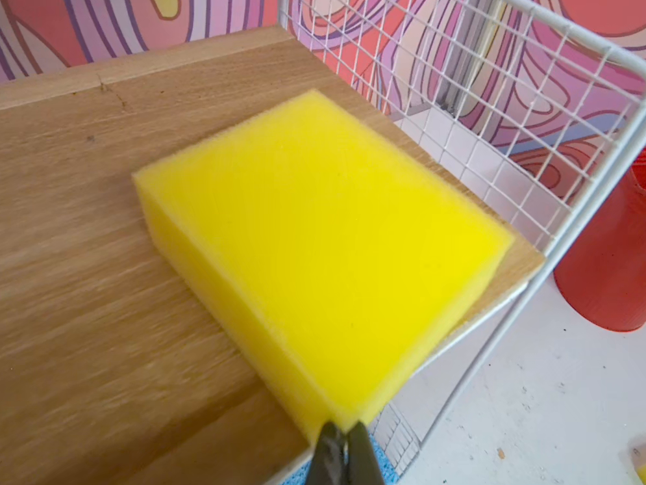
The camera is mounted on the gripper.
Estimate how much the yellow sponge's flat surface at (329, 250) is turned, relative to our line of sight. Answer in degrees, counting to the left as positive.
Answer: -6
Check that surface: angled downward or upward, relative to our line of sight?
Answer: Up
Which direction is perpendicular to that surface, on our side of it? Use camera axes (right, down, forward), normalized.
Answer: [0.07, -0.62, -0.78]
